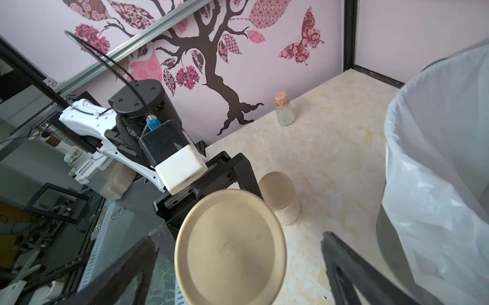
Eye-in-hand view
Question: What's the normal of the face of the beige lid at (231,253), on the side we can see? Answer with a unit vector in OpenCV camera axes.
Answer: [0.00, -0.42, -0.91]

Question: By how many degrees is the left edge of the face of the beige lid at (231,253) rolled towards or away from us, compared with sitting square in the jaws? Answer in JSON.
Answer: {"direction": "away", "degrees": 2}

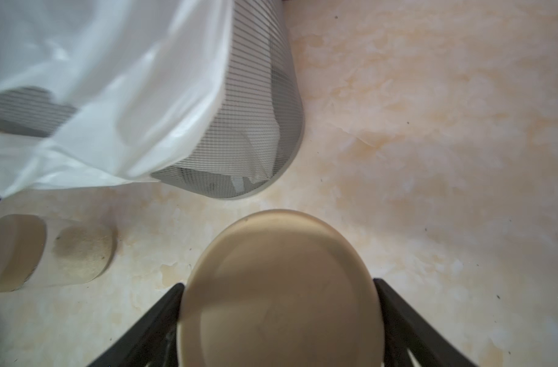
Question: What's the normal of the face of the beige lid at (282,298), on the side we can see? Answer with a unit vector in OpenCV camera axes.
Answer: [-0.08, -0.28, -0.96]

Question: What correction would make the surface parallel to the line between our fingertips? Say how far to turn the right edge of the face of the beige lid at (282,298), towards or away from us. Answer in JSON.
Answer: {"turn": "away", "degrees": 4}

